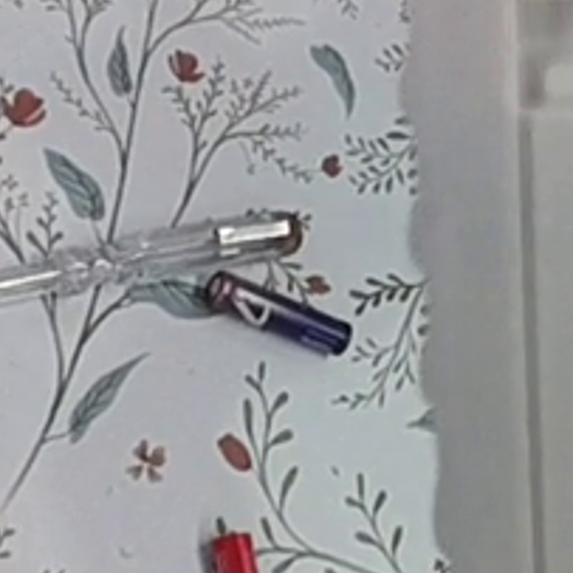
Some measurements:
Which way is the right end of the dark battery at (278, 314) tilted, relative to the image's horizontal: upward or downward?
Down
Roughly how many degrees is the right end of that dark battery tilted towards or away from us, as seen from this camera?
22° away
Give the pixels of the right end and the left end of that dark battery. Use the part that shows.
(349, 344) and (206, 284)
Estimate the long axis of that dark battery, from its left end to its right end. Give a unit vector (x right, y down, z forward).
(0.85, 0.38, 0.37)
